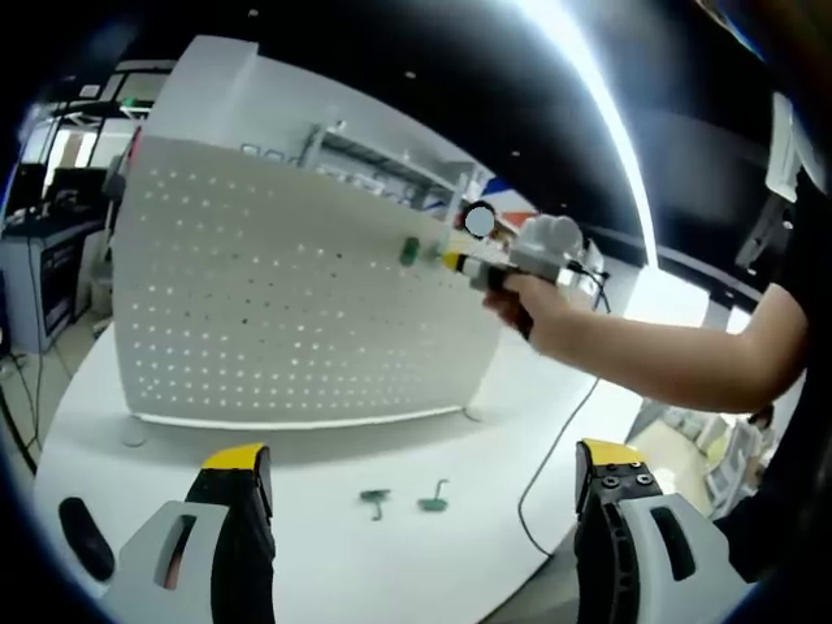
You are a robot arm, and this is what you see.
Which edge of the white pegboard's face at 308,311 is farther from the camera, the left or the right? right
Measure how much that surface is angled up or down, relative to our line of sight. down by 22°
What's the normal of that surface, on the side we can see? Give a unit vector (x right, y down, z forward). (0.55, 0.37, -0.75)
